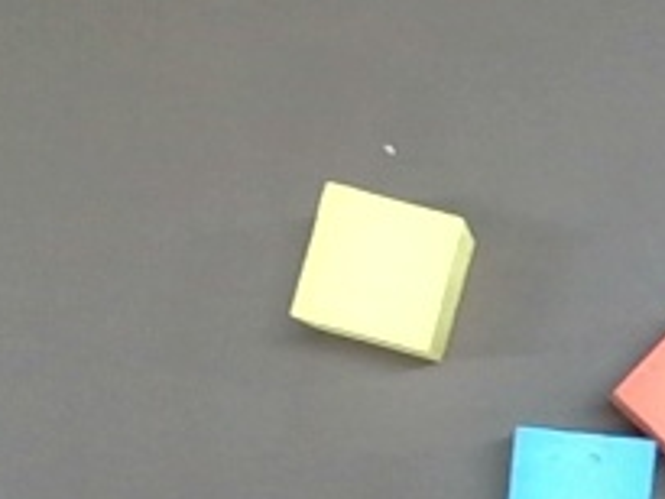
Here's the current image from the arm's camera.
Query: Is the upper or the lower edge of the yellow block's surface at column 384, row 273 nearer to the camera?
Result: The lower edge.
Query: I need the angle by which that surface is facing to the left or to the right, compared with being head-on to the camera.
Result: 9 deg to the left.
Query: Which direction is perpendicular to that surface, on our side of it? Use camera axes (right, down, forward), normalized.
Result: [-0.19, -0.16, -0.97]
